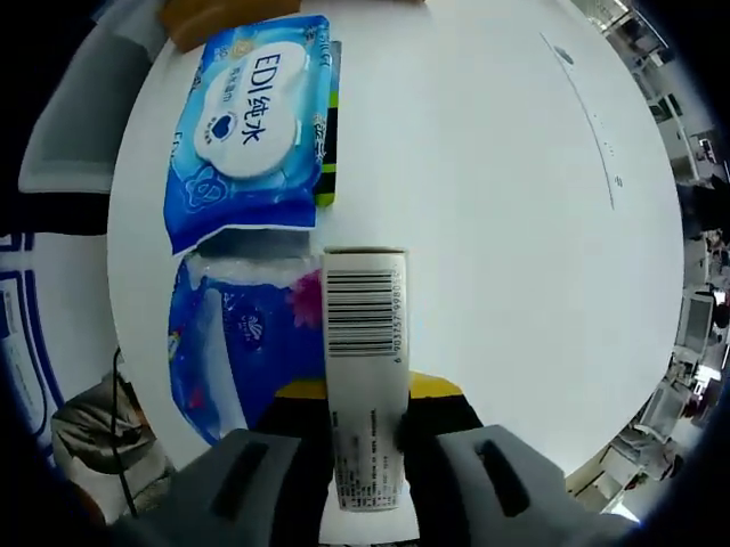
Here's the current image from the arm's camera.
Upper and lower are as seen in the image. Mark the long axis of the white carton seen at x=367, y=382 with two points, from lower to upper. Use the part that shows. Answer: x=368, y=511 and x=366, y=248
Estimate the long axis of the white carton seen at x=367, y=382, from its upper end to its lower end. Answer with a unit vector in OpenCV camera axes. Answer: x=0.01, y=1.00, z=-0.05
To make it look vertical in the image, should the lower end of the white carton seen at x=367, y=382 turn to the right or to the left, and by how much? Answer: 0°
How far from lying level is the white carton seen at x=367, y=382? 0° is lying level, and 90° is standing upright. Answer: 6°
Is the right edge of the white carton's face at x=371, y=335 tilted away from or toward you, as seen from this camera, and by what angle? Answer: 5° away from me
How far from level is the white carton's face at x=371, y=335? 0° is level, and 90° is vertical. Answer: 5°
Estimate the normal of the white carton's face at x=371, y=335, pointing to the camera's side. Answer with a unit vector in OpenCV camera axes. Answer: x=0.06, y=-0.02, z=-1.00
